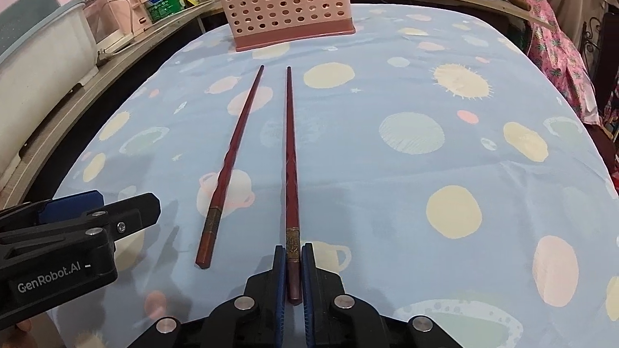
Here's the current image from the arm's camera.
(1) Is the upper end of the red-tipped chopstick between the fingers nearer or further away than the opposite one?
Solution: further away
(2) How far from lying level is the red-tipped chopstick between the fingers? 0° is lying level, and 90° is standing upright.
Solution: 2°
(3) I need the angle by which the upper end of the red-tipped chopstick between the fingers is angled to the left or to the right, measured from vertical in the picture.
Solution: to the left by 2°
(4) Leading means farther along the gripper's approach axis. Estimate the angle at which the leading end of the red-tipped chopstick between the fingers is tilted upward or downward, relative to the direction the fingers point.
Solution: upward by 36°
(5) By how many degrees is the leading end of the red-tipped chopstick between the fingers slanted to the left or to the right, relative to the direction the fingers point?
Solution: to the left by 2°
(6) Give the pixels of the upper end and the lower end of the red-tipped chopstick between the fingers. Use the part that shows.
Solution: [288, 66] and [295, 305]
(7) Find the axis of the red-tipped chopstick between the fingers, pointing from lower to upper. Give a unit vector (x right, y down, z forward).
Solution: (-0.07, -0.73, 0.68)
